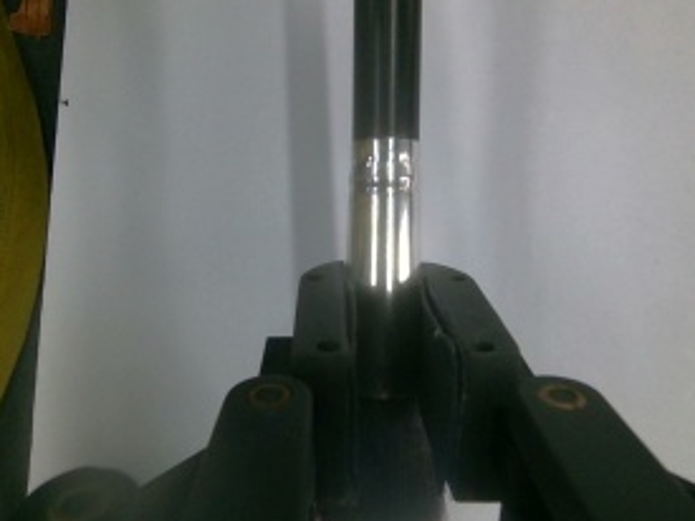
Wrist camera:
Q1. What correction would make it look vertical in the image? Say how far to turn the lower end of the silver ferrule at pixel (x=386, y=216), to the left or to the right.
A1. 0°

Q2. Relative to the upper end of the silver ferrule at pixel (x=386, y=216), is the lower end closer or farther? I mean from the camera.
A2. Farther

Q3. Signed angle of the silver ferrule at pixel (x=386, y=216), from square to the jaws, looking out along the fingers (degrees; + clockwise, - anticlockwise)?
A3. -2

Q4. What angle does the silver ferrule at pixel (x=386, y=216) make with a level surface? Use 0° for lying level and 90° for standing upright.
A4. 22°

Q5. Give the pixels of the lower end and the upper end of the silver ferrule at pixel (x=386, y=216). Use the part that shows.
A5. (x=386, y=292) and (x=386, y=137)

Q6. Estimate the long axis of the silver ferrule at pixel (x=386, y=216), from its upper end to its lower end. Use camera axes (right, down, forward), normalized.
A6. x=0.02, y=0.97, z=0.23

